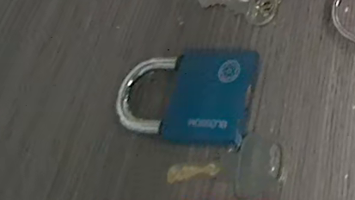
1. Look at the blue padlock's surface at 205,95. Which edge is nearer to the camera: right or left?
Right.
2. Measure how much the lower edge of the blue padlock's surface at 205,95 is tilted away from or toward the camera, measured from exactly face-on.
Toward by 16 degrees.
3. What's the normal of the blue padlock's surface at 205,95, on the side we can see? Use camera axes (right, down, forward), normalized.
[-0.33, -0.26, -0.91]
